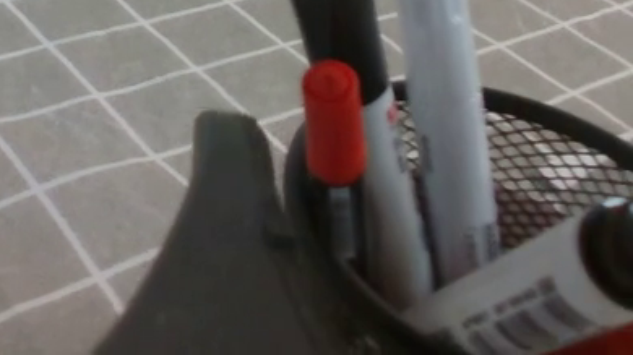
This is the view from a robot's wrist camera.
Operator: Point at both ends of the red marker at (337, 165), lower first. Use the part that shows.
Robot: (346, 275) and (329, 60)
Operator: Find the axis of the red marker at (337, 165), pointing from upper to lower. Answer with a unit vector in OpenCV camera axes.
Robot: (0.05, 0.57, 0.82)
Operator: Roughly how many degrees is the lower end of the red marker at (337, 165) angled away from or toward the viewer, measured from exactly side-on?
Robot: Away by 55°.
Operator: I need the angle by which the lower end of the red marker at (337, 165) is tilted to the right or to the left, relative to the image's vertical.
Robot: Right by 5°.
